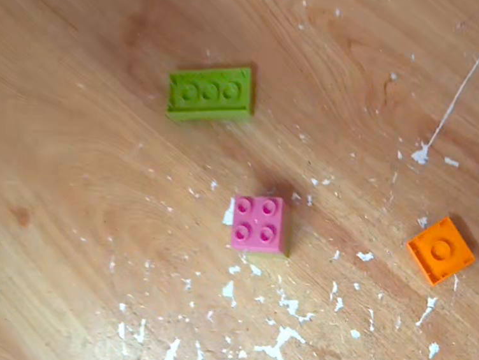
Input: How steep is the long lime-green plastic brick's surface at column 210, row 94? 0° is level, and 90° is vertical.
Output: 0°.
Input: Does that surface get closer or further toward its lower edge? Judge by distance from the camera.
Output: Closer.
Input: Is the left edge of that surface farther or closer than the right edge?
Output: Farther.
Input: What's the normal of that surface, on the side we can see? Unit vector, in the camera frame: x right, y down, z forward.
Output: [-0.27, -0.30, -0.92]
